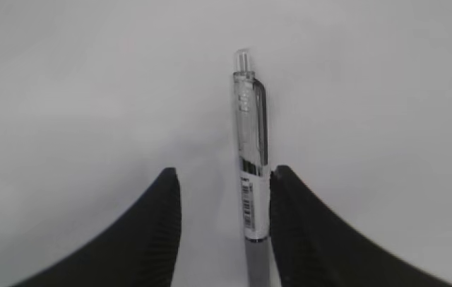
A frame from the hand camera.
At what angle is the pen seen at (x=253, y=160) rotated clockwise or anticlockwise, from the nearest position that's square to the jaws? anticlockwise by 2°
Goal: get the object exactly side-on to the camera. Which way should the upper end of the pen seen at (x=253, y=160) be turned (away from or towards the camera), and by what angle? turn it away from the camera by 9°
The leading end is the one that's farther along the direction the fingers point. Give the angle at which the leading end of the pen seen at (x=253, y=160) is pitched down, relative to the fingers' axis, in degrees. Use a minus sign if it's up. -64
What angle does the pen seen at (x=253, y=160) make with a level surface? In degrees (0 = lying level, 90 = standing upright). 4°
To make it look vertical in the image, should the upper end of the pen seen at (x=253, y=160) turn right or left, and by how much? turn it right by 2°
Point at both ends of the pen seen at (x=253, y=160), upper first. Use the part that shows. (x=249, y=48) and (x=259, y=286)
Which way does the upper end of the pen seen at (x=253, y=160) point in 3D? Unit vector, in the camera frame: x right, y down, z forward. x=-0.04, y=-0.99, z=-0.10
